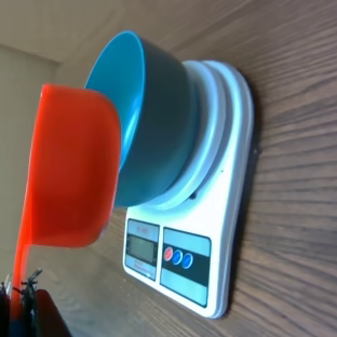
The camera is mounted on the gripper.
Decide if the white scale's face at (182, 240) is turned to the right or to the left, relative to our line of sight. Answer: to the left
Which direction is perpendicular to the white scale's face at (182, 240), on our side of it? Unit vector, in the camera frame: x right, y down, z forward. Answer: x=-0.83, y=-0.12, z=-0.54
